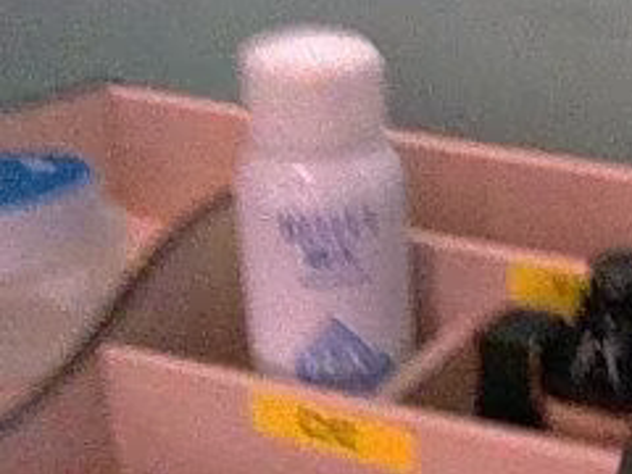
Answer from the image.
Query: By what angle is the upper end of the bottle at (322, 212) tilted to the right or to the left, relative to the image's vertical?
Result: 3 degrees to the left.
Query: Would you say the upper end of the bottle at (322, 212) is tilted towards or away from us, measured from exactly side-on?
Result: Towards us.
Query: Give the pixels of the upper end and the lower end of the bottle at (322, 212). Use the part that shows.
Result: (311, 27) and (334, 399)
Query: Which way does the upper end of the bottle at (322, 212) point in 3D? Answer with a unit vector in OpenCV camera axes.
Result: x=-0.07, y=-0.94, z=-0.33
